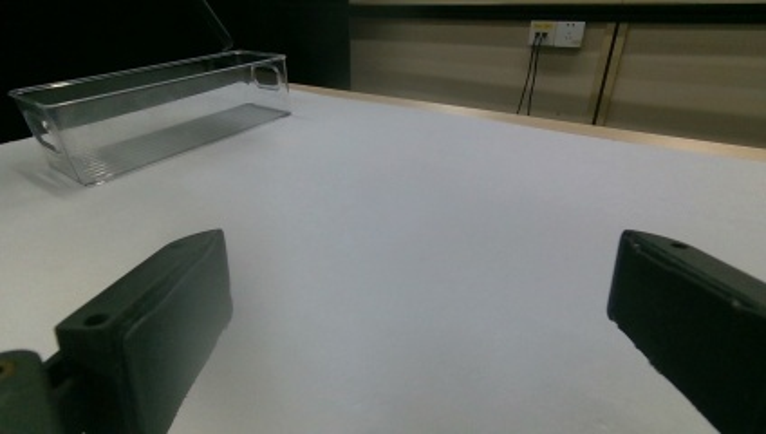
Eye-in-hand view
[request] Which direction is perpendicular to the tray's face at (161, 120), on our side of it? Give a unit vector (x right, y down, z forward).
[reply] (0.81, 0.33, -0.48)
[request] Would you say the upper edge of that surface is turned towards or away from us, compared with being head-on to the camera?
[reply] Towards
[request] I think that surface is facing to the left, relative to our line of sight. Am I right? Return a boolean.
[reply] False
